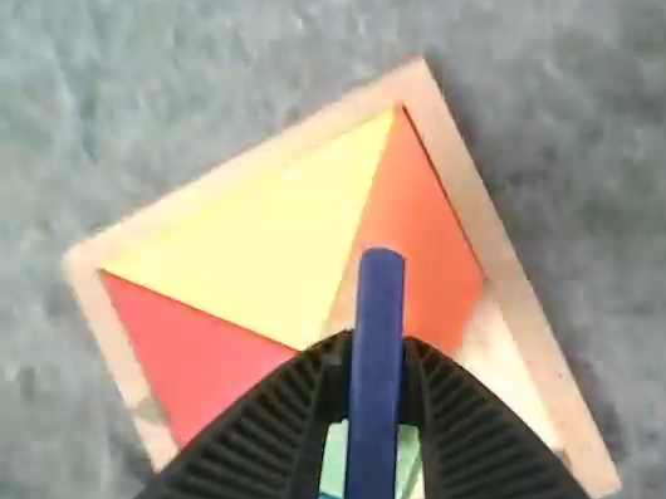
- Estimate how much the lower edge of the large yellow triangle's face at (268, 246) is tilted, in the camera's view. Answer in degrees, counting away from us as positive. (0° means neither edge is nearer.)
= 1
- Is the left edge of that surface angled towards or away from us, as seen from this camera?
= away from us
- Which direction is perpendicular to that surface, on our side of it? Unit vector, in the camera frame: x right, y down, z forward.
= [-0.35, 0.02, -0.94]
